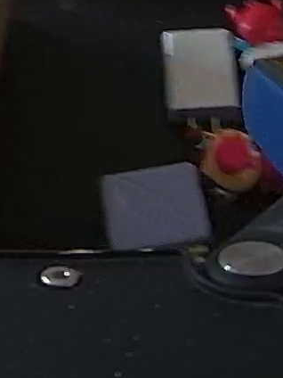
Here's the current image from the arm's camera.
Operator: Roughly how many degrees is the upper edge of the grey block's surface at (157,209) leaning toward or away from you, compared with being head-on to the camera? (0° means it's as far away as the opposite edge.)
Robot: Away by 17 degrees.
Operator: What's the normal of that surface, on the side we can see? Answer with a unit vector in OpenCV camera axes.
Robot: [0.02, -0.32, -0.95]
